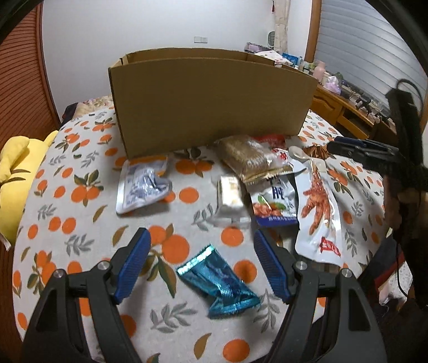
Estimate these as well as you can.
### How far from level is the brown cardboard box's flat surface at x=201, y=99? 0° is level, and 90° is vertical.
87 deg

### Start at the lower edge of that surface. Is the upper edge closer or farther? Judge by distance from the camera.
Closer

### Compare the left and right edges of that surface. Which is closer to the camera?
Left

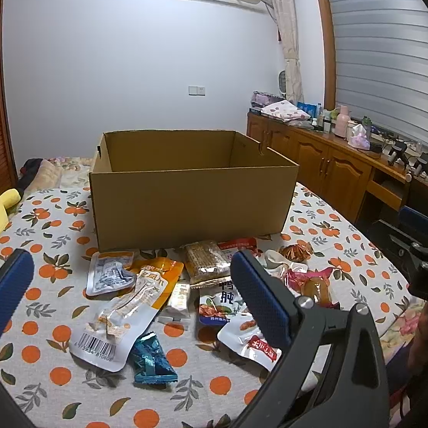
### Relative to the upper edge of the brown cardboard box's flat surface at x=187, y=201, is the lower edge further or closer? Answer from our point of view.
Further

